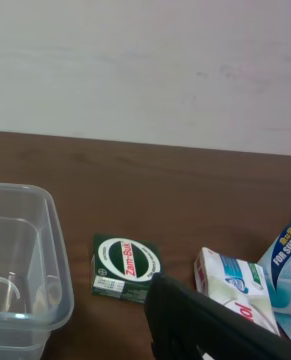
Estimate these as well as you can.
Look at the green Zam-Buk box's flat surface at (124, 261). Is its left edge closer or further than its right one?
Closer

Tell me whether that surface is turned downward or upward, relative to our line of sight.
Up

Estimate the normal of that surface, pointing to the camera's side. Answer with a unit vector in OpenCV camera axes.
x=0.27, y=-0.82, z=-0.51

